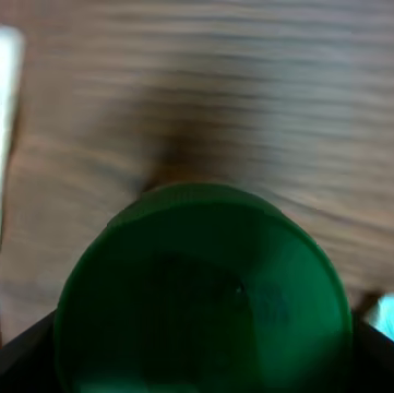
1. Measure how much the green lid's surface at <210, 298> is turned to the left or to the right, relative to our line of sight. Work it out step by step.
Normal (right, down, forward): [0.03, 0.06, -1.00]
Result: 4 deg to the right
